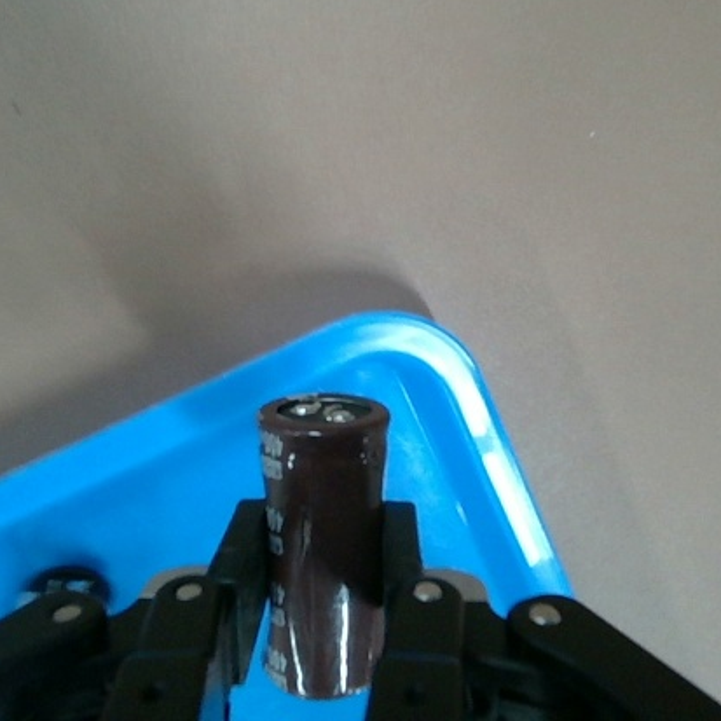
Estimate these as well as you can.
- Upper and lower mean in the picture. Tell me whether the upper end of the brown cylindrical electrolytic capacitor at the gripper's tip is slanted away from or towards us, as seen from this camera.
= towards us
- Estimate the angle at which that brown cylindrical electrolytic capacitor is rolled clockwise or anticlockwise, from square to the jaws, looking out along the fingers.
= anticlockwise by 1 degree
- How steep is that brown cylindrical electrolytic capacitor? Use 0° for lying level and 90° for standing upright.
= 6 degrees
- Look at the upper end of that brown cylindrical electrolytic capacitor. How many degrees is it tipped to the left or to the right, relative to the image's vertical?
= to the left by 2 degrees
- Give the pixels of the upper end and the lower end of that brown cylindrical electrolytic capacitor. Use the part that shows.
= (319, 395) and (331, 697)
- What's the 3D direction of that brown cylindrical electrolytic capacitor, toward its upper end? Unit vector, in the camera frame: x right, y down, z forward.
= [-0.03, -0.98, -0.19]
